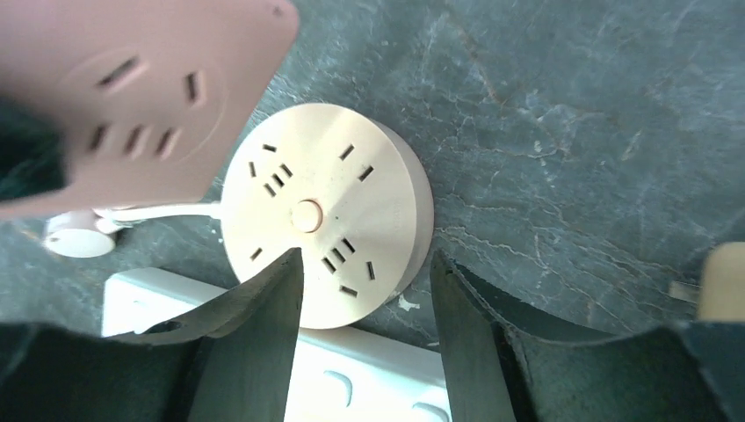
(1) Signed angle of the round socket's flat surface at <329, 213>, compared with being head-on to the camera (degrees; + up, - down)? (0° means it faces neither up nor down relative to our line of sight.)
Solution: -1
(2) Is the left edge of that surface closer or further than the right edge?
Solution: further
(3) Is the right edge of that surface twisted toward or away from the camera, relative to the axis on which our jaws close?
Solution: toward
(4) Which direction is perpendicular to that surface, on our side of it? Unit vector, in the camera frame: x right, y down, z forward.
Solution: (-0.38, 0.02, -0.93)
